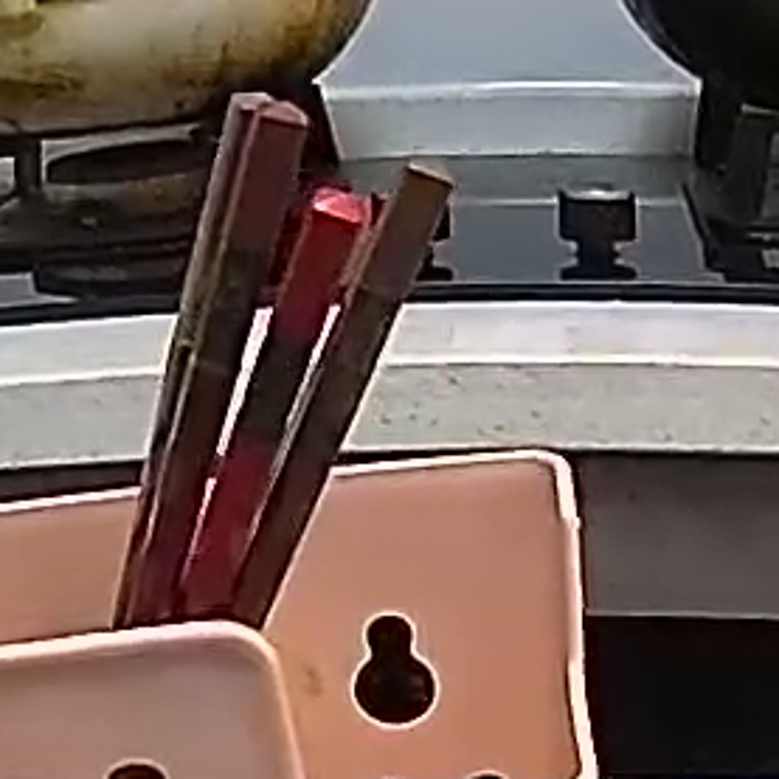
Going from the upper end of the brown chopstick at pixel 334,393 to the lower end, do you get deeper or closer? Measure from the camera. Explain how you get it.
Ends: lower 240,622; upper 430,166
Axis, upper to lower (right, down, forward): x=-0.36, y=0.85, z=0.39
Result: Deeper

